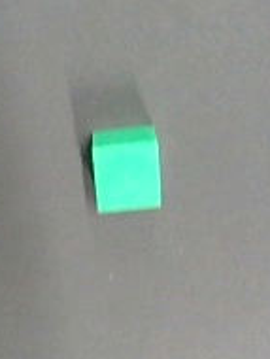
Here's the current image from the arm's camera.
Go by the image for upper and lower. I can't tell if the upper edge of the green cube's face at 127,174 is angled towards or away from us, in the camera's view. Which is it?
Towards us

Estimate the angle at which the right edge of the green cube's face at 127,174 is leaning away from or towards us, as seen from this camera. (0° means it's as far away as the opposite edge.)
1 degree away from us

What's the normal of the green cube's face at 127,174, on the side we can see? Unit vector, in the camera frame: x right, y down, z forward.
(0.03, 0.27, -0.96)

